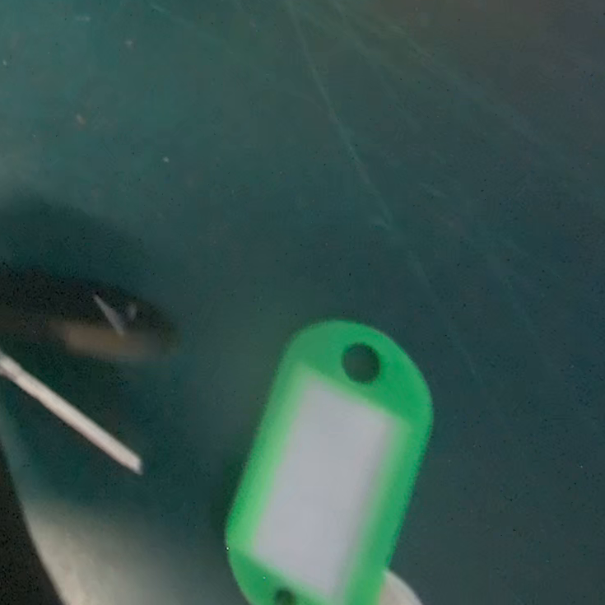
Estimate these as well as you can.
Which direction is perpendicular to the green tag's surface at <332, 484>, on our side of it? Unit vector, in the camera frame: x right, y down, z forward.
[0.39, 0.19, -0.90]
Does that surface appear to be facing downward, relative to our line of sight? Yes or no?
Yes
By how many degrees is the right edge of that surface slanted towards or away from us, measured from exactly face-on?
24° away
